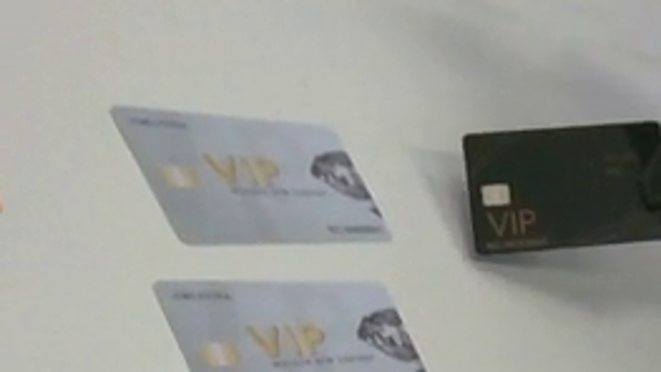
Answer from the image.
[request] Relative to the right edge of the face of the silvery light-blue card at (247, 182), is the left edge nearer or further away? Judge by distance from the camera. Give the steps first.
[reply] Normal (right, down, forward): [0.47, -0.60, -0.64]
Result: nearer
